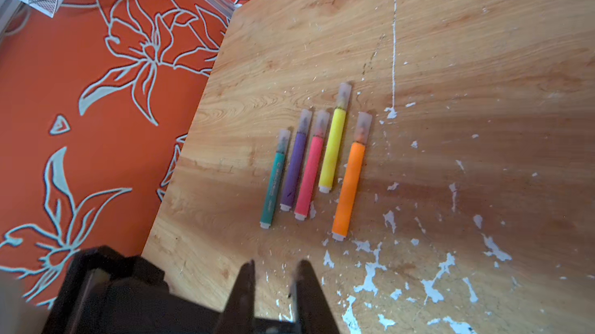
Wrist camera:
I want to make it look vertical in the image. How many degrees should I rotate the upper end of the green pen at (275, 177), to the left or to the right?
turn it to the left by 12 degrees
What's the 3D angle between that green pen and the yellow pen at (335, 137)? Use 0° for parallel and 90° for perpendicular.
6 degrees
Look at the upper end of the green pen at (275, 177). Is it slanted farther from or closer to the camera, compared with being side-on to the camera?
farther from the camera
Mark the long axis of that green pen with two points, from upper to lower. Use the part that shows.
(286, 129) and (264, 228)
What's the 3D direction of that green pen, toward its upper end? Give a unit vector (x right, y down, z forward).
x=0.20, y=-0.94, z=0.27
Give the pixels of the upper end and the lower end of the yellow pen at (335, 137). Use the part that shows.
(346, 83) and (323, 192)
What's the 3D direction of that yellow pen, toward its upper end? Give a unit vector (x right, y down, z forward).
x=0.26, y=-0.95, z=0.18
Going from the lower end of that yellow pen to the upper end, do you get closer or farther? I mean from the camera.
farther
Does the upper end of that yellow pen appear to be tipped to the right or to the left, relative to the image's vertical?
to the right
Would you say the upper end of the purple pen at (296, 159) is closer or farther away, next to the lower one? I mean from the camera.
farther away
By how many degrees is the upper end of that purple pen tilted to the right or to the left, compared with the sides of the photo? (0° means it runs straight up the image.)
to the right by 13 degrees
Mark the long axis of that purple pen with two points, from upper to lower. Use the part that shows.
(307, 109) and (284, 211)
